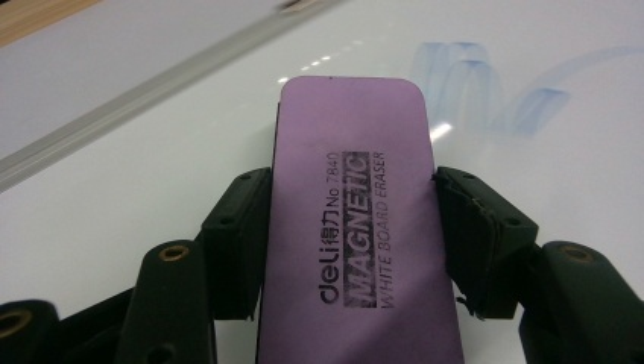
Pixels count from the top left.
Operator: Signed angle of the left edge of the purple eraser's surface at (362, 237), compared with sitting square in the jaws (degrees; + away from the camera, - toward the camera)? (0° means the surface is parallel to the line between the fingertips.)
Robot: -2
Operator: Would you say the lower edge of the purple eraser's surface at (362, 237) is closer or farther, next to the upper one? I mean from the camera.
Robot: Closer.
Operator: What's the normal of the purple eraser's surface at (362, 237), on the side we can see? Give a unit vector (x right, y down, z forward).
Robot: x=0.03, y=-0.43, z=-0.90
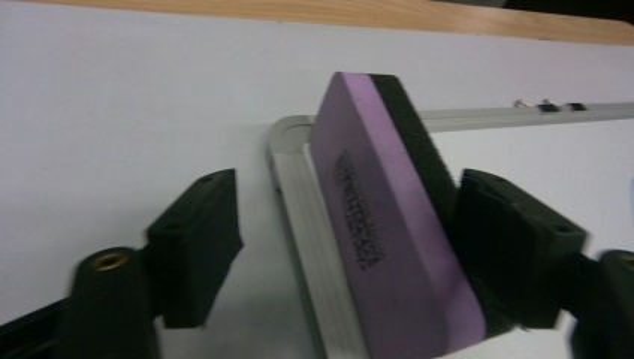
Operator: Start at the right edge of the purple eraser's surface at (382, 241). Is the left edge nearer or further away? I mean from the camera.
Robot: Further away.
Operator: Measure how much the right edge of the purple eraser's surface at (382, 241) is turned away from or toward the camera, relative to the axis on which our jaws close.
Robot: Toward by 66 deg.
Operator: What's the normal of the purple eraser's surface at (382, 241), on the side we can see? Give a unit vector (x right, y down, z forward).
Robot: x=-0.91, y=0.05, z=-0.40
